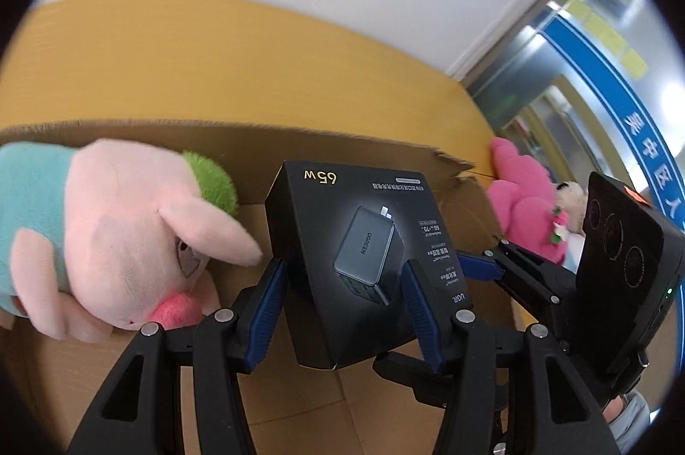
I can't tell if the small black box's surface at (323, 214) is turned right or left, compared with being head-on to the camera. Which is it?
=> right
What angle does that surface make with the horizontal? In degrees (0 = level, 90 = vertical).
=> 5 degrees
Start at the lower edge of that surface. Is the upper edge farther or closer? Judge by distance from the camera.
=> farther
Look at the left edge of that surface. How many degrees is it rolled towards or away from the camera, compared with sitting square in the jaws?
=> towards the camera by 29 degrees
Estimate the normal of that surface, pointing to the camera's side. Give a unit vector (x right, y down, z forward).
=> (0.50, -0.33, -0.80)
